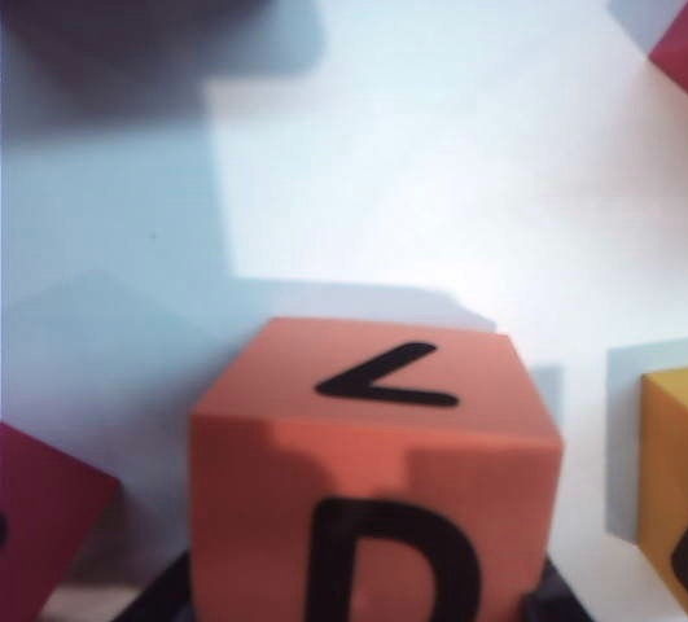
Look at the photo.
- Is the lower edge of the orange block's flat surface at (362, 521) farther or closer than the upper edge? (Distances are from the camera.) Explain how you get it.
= Normal (right, down, forward): [-0.08, 0.27, -0.96]
Result: Farther
